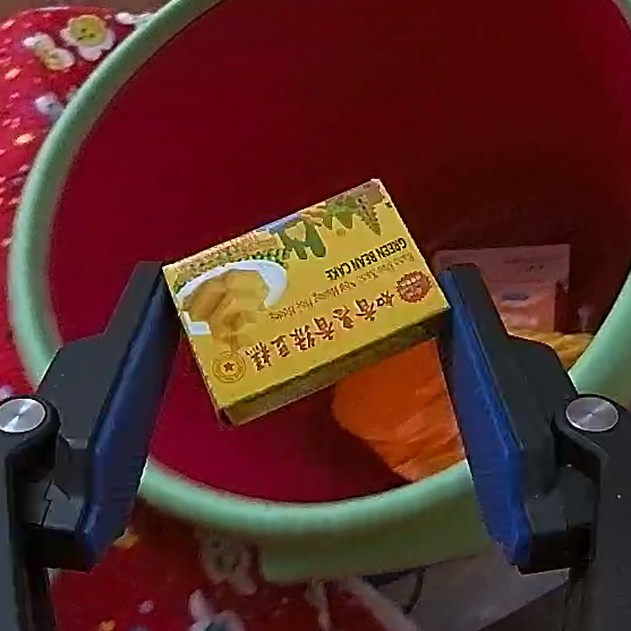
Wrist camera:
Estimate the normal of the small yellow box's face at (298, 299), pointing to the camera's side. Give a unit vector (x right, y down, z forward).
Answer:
(-0.06, -0.36, -0.93)
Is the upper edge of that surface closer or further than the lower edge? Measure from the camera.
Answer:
further
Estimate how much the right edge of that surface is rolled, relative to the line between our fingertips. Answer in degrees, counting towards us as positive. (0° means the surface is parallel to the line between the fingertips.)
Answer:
4
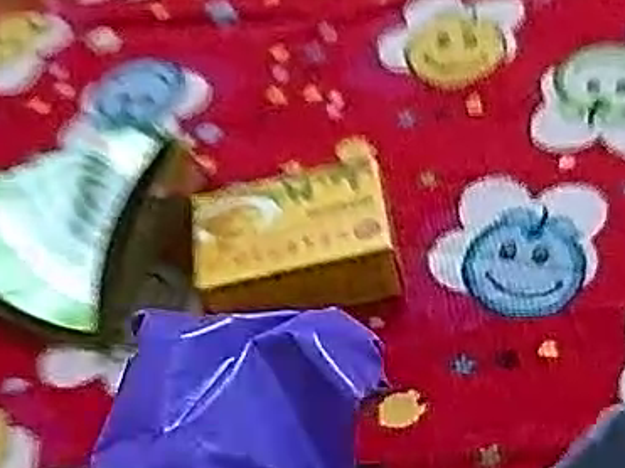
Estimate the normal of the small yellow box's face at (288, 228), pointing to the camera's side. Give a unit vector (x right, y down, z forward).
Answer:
(-0.22, -0.61, -0.76)
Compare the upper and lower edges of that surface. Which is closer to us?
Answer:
lower
